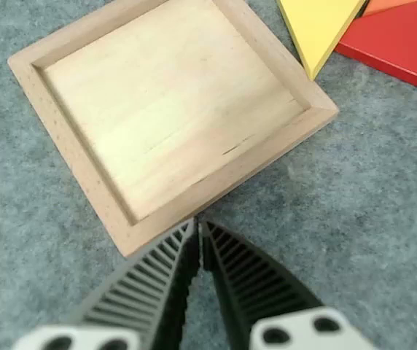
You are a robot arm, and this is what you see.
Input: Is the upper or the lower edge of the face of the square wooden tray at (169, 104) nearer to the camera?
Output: lower
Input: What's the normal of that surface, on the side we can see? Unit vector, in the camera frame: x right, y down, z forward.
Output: [-0.08, -0.26, -0.96]
